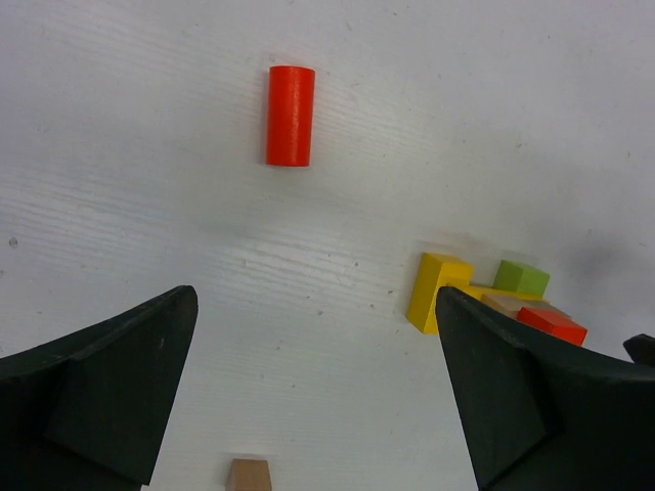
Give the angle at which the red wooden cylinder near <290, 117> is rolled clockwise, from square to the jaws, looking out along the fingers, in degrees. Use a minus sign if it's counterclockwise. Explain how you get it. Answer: Ends: upper <291, 66>; lower <288, 166>
Axis, lower to upper (right, down, forward): x=0.06, y=-0.96, z=-0.28
Fingers: x=0.00, y=-0.74, z=0.67
Result: 3
